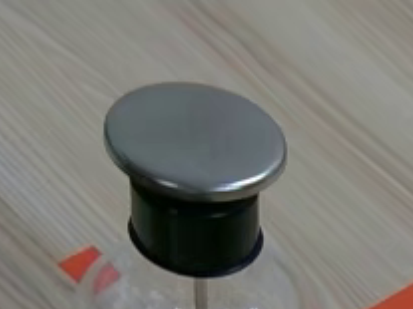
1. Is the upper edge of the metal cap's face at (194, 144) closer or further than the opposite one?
further
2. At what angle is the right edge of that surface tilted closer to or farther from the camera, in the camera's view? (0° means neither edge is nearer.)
closer by 1°
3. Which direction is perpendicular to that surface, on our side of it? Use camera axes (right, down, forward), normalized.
x=0.00, y=-0.77, z=-0.64
